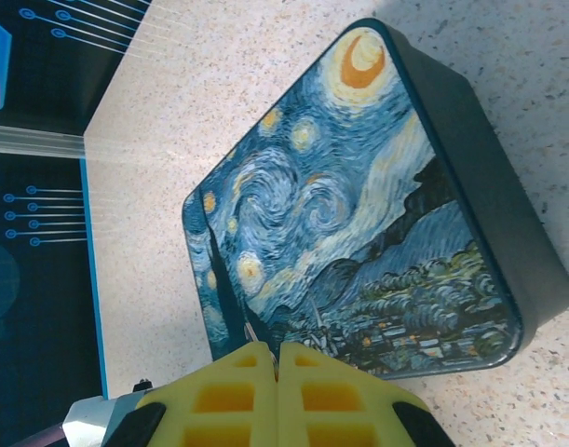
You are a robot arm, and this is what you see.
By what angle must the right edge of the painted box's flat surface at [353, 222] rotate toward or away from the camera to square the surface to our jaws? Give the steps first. Normal (right, down, forward): (-0.74, 0.02, -0.67)
Line between the fingertips: (1.00, -0.01, 0.02)
Result: Turn it away from the camera by 49°
